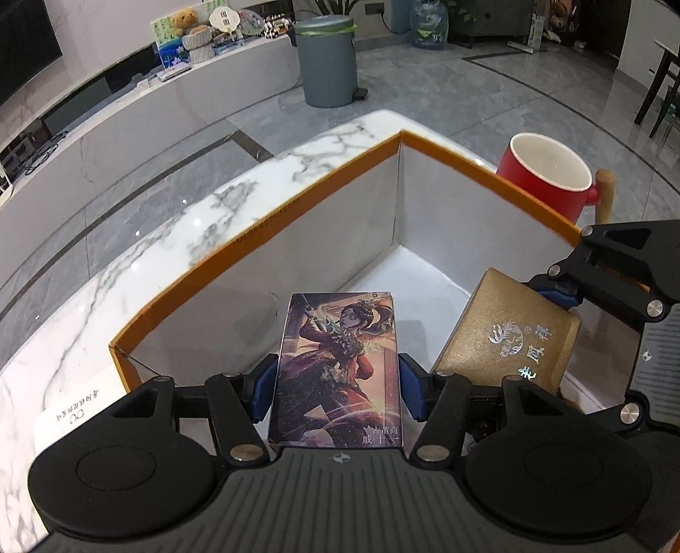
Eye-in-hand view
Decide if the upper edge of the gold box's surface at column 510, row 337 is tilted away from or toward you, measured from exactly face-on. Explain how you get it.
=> Normal (right, down, forward): x=-0.26, y=-0.44, z=-0.86
Result: away
